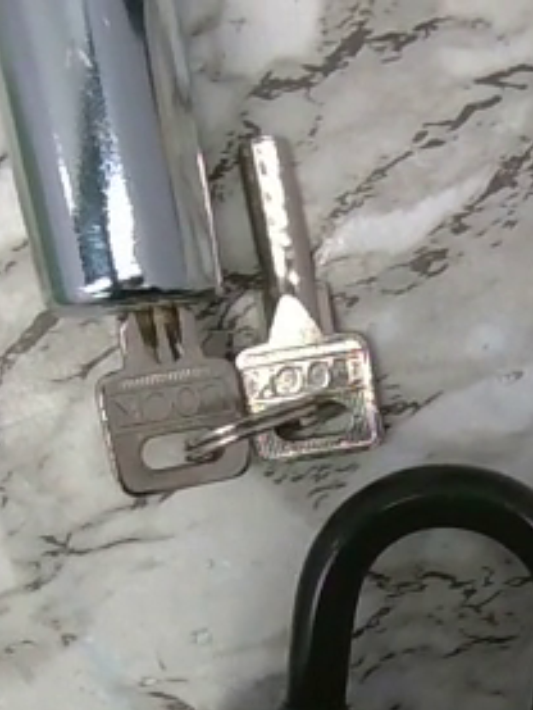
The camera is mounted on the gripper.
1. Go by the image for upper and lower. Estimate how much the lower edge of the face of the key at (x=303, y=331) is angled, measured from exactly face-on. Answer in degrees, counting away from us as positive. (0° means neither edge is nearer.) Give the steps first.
Normal (right, down, forward): [-0.19, 0.03, -0.98]
Result: 0
